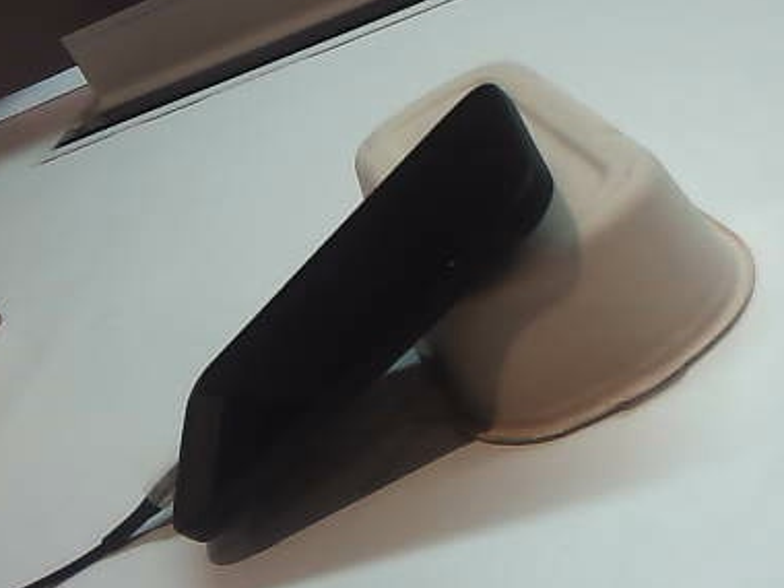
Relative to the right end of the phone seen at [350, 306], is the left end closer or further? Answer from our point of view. Further
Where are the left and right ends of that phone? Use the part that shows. [147, 503] and [536, 125]
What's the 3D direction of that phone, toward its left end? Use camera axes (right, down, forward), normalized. [-0.65, 0.63, 0.41]
